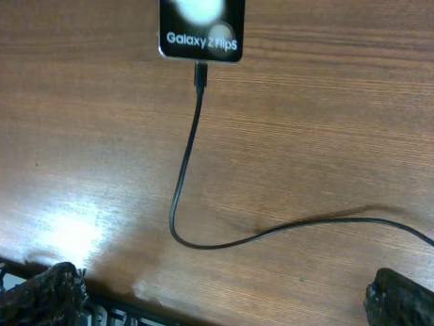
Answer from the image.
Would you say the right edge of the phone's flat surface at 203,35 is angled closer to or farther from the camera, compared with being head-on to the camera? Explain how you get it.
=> Normal (right, down, forward): (0.19, 0.25, -0.95)
Result: farther from the camera
